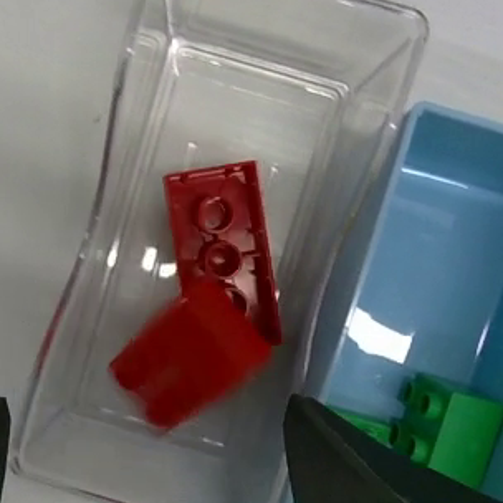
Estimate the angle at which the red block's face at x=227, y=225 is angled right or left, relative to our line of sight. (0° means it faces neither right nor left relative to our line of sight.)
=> 5° right
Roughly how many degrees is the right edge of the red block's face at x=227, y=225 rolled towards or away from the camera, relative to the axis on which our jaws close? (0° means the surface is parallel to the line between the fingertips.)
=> 2° towards the camera
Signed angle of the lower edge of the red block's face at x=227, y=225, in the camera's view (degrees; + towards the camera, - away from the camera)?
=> 5
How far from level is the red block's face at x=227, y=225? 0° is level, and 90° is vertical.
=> 2°
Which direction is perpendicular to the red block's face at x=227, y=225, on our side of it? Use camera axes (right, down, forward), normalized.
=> x=0.12, y=-0.04, z=-0.99
